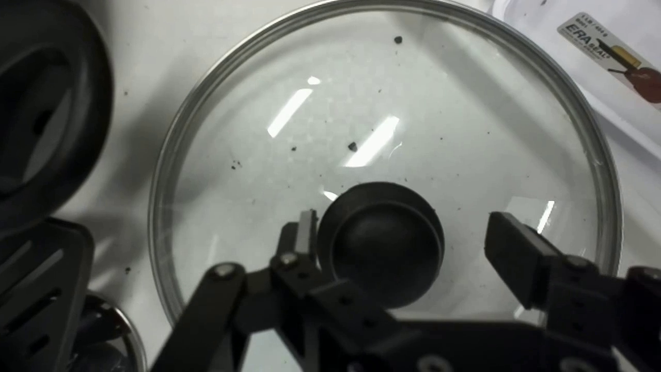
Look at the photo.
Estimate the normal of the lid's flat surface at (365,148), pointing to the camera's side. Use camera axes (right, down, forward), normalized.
[0.01, -0.02, -1.00]

